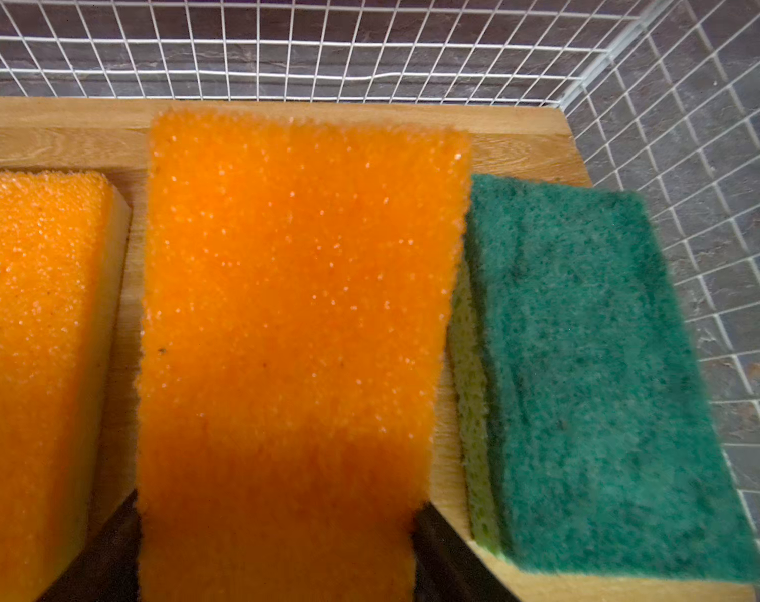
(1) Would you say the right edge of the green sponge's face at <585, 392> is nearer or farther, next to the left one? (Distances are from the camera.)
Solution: farther
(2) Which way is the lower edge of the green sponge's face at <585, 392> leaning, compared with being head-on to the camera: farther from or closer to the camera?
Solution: closer
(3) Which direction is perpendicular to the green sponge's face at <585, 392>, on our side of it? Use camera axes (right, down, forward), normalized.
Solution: (0.32, -0.34, -0.88)
